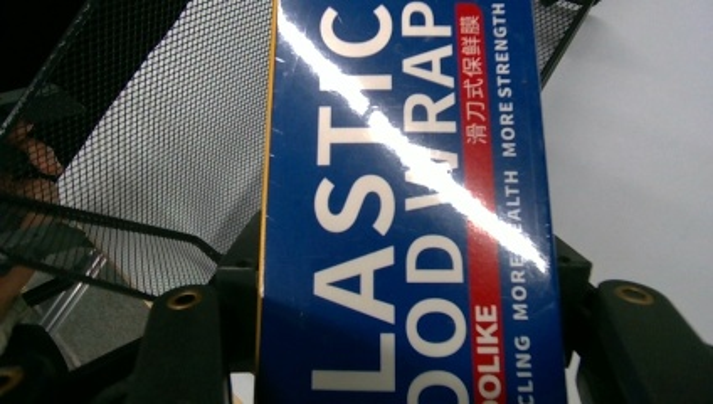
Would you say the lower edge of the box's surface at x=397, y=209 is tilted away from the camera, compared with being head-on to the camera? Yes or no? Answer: no
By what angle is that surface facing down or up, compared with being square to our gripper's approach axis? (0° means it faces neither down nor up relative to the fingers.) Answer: 28 degrees up
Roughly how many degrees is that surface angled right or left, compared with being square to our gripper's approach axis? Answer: 5 degrees left
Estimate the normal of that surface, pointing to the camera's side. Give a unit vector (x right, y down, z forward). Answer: [-0.07, -0.17, -0.98]
